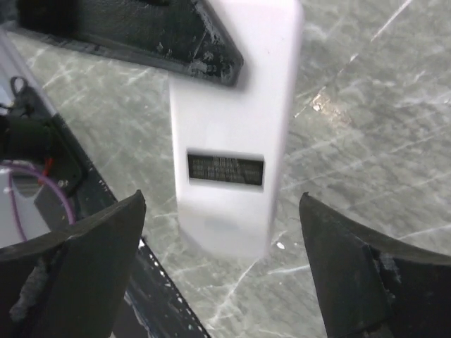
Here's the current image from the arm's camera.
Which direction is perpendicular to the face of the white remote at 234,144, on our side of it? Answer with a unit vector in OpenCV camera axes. (-0.23, 0.46, -0.86)
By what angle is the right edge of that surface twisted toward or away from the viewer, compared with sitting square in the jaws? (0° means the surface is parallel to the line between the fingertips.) Toward the viewer by 12 deg
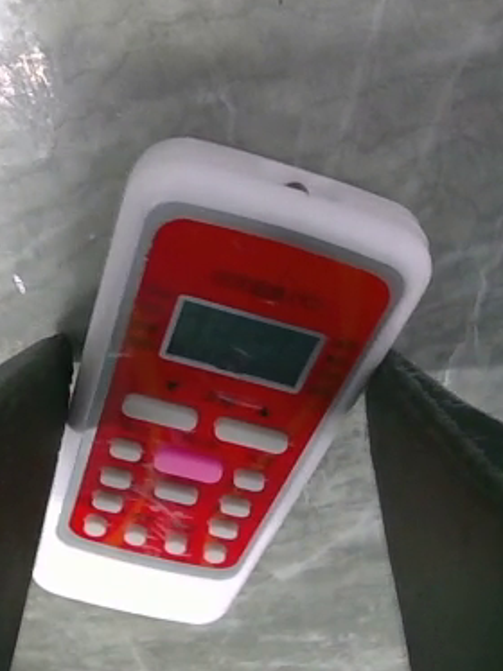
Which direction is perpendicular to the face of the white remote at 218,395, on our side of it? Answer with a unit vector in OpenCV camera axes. (-0.03, 0.66, -0.75)
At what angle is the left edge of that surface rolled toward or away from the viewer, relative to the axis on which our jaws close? Away from the viewer by 1 deg
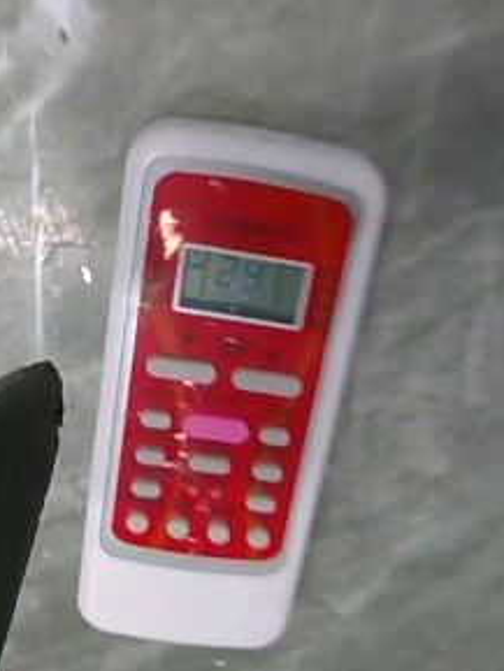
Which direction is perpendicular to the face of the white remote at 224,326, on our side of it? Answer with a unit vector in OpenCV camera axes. (-0.03, 0.46, -0.89)
